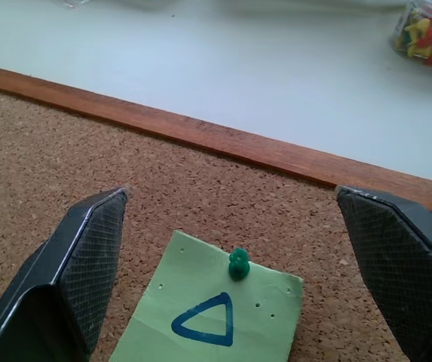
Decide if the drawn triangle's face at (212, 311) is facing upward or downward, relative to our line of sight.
Up
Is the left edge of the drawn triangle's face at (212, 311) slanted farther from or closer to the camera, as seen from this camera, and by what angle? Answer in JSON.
{"direction": "closer", "degrees": 1}
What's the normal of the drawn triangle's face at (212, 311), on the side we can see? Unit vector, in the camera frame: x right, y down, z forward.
(0.03, -0.58, -0.81)
